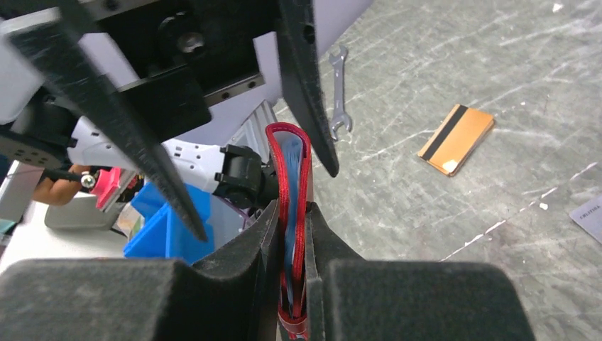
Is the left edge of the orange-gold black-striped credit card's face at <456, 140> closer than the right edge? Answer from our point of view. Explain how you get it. Normal (right, down, forward): (-0.66, -0.38, -0.64)
Result: Nope.
